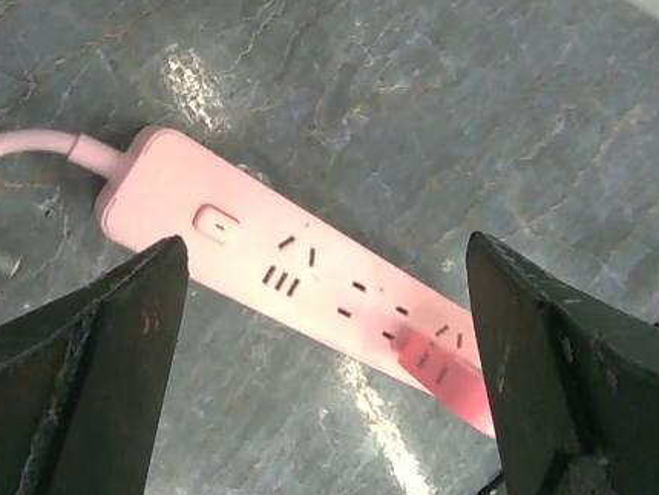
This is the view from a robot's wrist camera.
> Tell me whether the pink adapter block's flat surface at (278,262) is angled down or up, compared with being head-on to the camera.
Down
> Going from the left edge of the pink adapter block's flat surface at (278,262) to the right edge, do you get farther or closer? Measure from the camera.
Farther
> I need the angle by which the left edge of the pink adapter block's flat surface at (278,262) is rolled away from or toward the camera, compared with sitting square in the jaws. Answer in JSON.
{"direction": "toward", "degrees": 29}
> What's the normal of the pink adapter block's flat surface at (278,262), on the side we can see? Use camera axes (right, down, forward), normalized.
[0.48, 0.28, -0.84]
